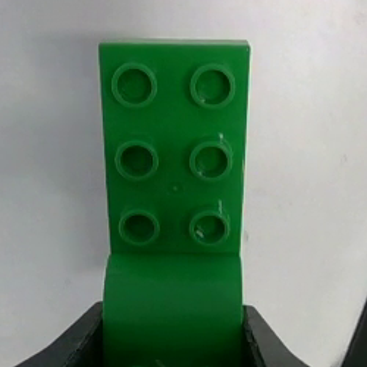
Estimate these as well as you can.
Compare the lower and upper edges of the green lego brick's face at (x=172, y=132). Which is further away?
The lower edge
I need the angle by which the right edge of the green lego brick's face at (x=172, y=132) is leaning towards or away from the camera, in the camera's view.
0 deg
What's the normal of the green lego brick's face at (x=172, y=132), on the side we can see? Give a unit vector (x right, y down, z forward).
x=0.02, y=0.32, z=-0.95
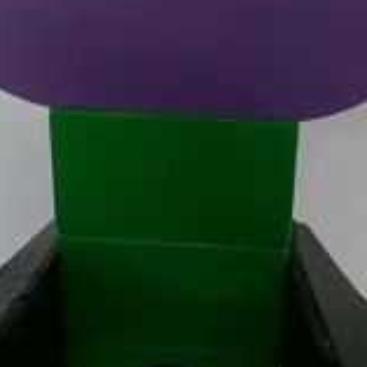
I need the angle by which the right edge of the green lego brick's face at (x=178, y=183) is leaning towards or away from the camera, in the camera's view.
6 deg towards the camera
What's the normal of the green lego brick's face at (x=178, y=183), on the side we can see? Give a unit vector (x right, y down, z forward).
x=-0.08, y=0.56, z=-0.83
